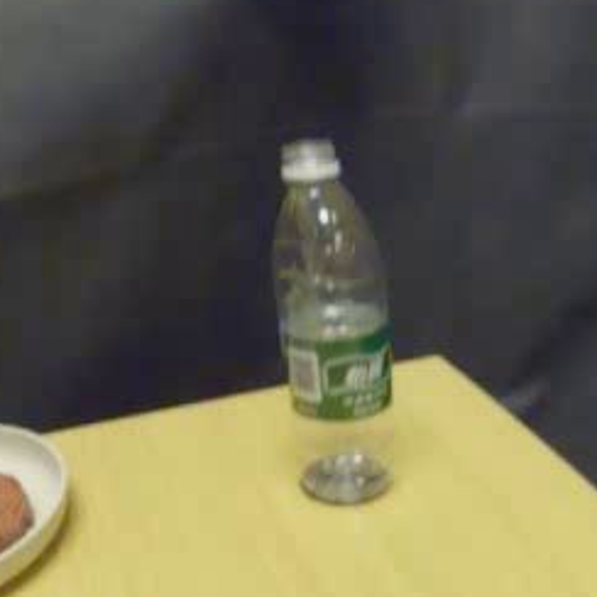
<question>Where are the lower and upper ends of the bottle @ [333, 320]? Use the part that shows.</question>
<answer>[345, 503] and [305, 140]</answer>
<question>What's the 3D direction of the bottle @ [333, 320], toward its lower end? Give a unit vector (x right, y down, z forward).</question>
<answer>x=0.10, y=0.98, z=0.20</answer>
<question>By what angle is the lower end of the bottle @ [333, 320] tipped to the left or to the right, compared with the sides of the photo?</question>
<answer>6° right.</answer>
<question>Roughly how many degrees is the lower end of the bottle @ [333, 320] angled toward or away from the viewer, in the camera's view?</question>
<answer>14° away.</answer>
